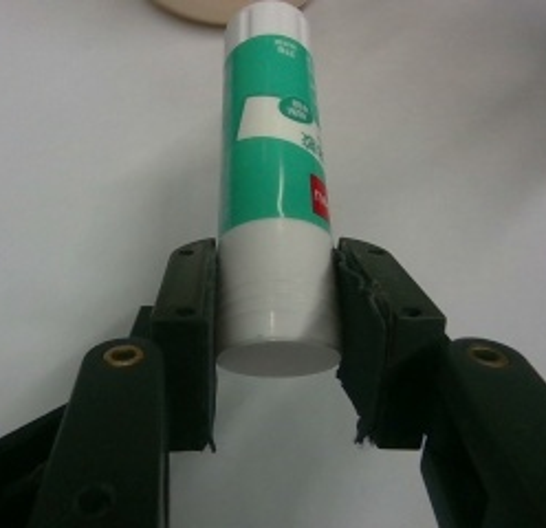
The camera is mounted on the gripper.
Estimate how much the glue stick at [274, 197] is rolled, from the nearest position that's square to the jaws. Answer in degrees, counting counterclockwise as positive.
0
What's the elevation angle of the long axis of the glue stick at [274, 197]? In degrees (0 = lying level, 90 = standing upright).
4°
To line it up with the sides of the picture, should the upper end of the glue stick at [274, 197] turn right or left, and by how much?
turn it right by 2°
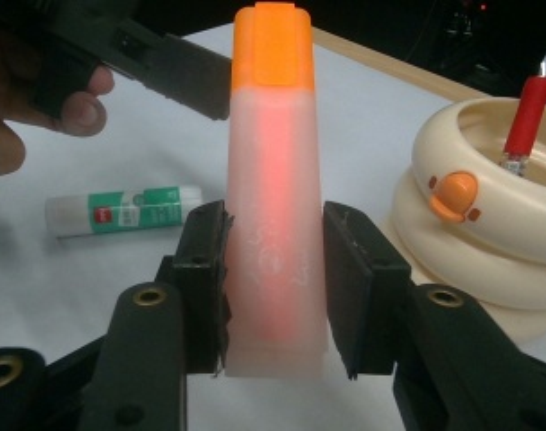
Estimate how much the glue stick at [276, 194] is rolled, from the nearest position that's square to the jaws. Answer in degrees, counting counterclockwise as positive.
0
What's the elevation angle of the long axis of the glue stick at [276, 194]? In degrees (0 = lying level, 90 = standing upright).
29°
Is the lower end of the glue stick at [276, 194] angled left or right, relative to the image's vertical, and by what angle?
right by 2°
